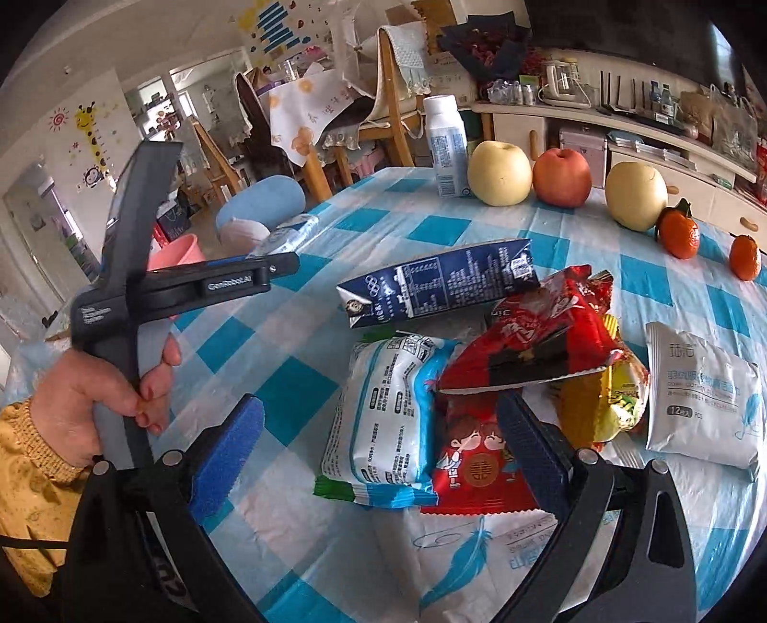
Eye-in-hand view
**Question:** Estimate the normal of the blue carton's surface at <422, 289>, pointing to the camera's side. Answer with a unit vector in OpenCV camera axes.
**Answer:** (-0.01, 0.31, -0.95)

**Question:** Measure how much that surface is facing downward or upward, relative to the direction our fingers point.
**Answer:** downward by 4°

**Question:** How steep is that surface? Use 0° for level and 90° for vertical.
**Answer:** 64°

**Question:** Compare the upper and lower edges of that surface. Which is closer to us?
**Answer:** the upper edge

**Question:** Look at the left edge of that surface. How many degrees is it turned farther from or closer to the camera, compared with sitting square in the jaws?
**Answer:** farther from the camera by 1°

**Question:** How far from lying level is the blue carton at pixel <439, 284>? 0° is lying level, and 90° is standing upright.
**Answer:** 0°

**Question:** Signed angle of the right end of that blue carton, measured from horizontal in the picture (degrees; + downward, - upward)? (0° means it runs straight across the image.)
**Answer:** -13

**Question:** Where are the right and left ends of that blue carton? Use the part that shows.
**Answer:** <536, 262> and <341, 308>

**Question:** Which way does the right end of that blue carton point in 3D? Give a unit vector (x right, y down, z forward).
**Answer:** (0.97, -0.23, -0.09)

